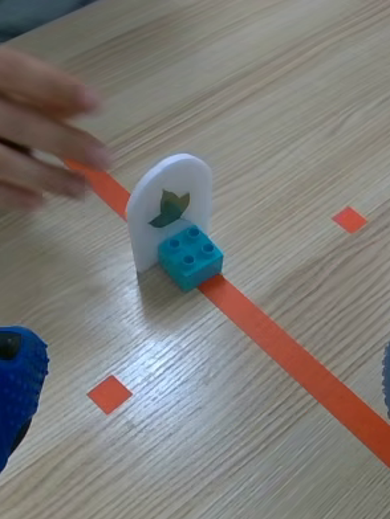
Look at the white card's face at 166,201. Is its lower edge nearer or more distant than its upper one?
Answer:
More distant.
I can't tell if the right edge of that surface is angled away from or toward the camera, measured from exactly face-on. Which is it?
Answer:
Away.
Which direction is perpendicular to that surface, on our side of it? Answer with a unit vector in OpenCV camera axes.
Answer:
x=0.61, y=0.62, z=-0.49
